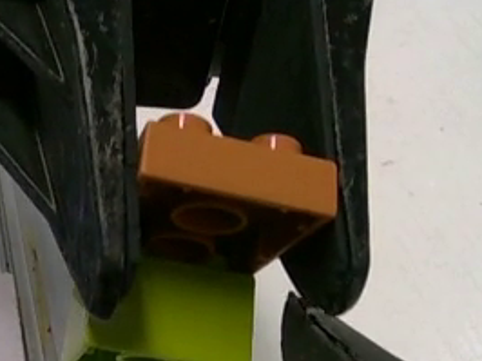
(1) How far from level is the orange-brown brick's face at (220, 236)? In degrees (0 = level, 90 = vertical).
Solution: 80 degrees
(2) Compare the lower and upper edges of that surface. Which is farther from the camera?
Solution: lower
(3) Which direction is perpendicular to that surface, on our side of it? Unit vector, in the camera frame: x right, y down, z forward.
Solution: (-0.05, 0.88, -0.46)
